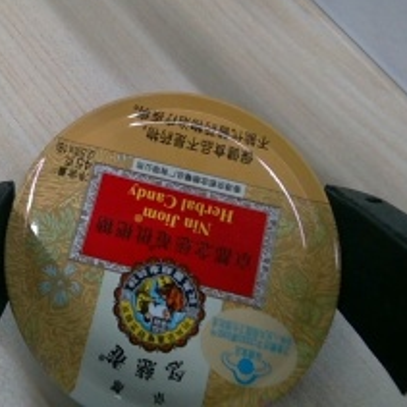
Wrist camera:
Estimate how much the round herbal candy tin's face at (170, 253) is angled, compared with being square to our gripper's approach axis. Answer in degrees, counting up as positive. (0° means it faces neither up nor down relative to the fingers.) 31
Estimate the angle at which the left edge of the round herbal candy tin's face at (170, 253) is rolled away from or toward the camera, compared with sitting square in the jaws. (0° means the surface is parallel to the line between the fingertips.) 0°
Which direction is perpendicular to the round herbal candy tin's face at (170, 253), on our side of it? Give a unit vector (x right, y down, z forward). x=0.18, y=-0.15, z=-0.97
